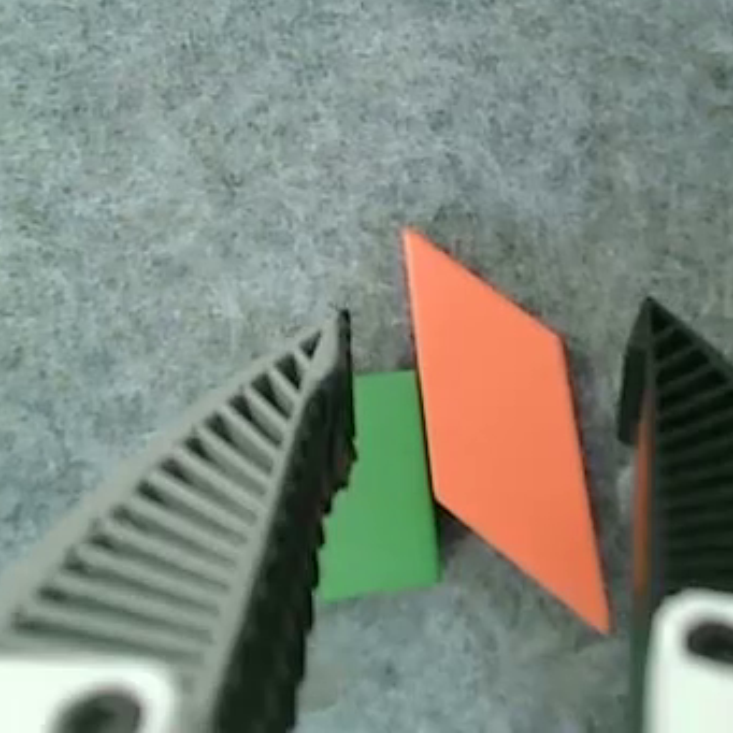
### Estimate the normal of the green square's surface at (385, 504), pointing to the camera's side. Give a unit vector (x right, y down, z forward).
(-0.10, -0.12, -0.99)

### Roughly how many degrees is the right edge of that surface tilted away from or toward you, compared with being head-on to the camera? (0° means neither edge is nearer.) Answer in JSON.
{"direction": "toward", "degrees": 5}

